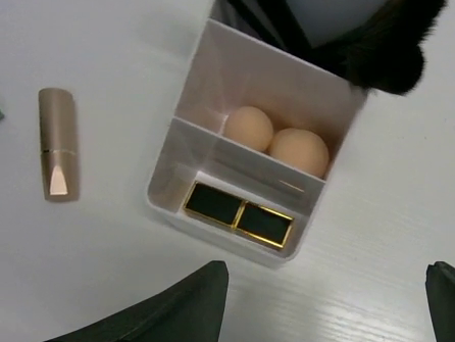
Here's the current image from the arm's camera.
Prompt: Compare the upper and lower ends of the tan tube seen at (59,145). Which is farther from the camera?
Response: The upper end.

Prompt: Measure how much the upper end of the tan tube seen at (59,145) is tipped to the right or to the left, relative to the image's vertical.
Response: To the left by 3 deg.

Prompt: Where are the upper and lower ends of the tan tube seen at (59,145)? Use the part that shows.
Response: (56,88) and (62,201)

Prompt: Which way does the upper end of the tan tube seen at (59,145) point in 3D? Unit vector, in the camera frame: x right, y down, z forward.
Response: x=-0.11, y=-0.94, z=0.31

